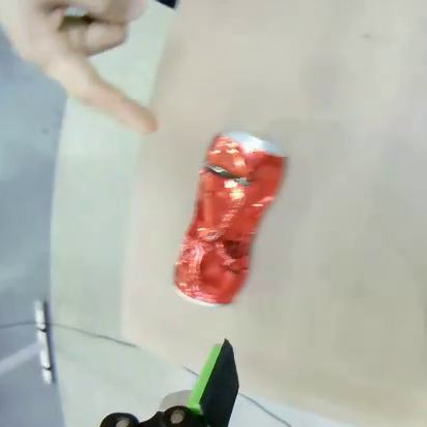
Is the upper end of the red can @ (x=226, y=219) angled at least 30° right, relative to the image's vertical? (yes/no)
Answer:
no
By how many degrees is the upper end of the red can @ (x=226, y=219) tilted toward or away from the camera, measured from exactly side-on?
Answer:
toward by 17°
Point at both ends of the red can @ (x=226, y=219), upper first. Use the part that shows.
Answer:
(x=253, y=136) and (x=203, y=303)
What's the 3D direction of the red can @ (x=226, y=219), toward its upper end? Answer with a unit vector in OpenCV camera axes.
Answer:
(0.26, -0.93, -0.27)
